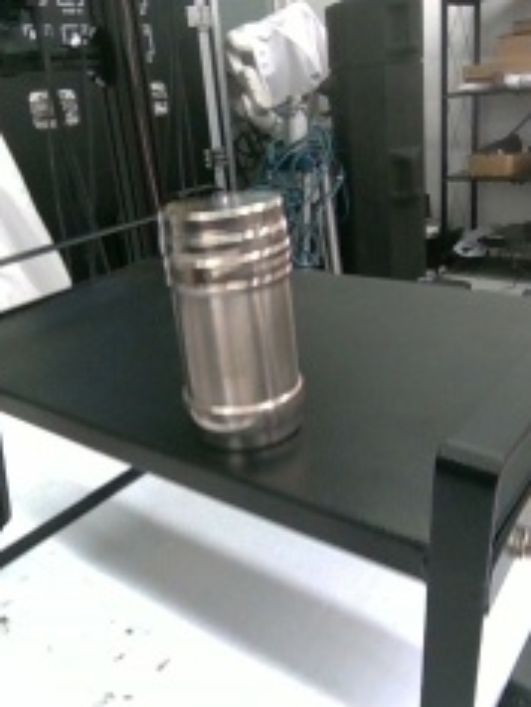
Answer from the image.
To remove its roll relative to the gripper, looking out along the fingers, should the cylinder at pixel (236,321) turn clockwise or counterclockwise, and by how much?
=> turn it 8° clockwise
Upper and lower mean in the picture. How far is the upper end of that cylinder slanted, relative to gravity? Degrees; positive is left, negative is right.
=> 2
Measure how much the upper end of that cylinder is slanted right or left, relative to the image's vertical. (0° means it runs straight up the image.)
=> 8° left
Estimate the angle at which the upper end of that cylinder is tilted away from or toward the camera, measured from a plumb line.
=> 2° away from the camera
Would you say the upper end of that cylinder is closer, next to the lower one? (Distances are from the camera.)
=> yes
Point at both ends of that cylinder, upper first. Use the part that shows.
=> (217,191) and (255,448)
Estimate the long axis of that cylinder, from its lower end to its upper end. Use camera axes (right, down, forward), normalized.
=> x=-0.12, y=-0.93, z=-0.35
